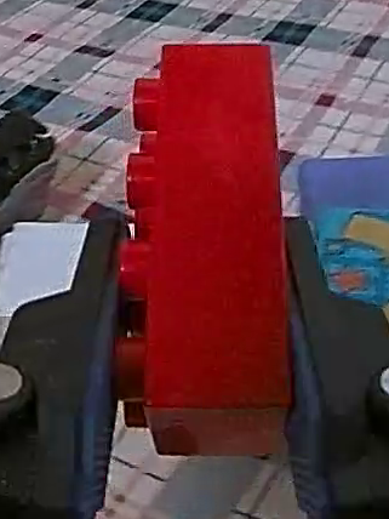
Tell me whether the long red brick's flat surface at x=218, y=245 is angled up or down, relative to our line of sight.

up

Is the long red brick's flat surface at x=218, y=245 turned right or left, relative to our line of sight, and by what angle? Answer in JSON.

{"direction": "right", "degrees": 1}

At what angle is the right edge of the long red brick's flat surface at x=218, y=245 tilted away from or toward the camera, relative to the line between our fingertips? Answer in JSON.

{"direction": "toward", "degrees": 1}

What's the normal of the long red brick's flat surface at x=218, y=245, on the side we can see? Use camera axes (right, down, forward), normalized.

[-0.01, -0.46, -0.89]

